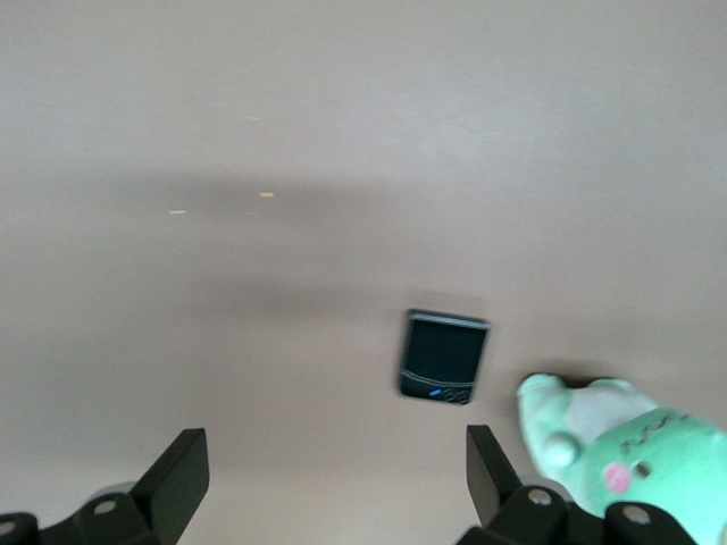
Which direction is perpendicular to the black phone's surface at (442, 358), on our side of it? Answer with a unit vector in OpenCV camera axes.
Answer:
(-0.05, 0.27, -0.96)
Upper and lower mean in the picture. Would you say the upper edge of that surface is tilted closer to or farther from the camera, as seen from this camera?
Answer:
Closer to the camera
